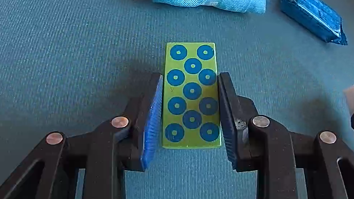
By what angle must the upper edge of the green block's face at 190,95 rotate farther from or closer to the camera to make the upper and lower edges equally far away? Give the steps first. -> Normal (right, down, forward): x=-0.03, y=-0.24, z=-0.97
Result: turn it 15° closer to the camera
